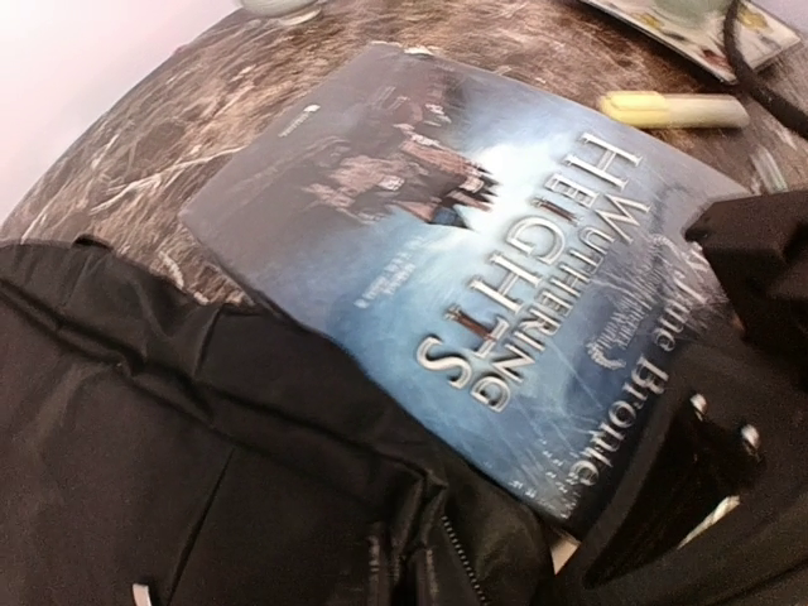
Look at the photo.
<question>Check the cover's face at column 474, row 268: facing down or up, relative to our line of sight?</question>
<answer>Up</answer>
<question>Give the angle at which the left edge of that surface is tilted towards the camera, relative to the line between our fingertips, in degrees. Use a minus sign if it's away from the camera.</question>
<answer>-11</answer>
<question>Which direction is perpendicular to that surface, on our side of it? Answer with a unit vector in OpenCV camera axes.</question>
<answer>[-0.19, -0.43, -0.88]</answer>
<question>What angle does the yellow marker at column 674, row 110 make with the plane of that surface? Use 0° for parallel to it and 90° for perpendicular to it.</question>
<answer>5 deg</answer>
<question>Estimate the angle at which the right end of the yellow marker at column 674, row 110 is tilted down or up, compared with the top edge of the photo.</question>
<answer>Down by 2 deg</answer>
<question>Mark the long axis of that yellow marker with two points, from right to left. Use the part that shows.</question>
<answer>column 749, row 114 and column 599, row 110</answer>
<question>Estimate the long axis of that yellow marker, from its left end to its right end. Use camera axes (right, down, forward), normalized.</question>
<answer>[0.99, -0.13, -0.06]</answer>
